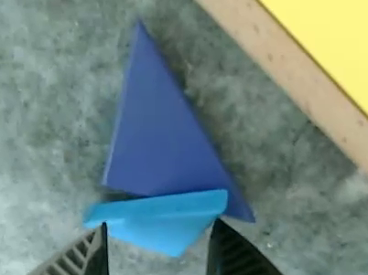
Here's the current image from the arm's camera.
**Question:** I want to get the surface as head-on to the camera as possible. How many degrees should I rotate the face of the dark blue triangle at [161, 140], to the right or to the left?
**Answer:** turn it right by 5 degrees

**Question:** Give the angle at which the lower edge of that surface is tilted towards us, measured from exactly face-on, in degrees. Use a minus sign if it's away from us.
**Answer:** -14

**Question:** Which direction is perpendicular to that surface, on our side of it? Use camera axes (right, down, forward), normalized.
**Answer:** (-0.03, 0.23, -0.97)

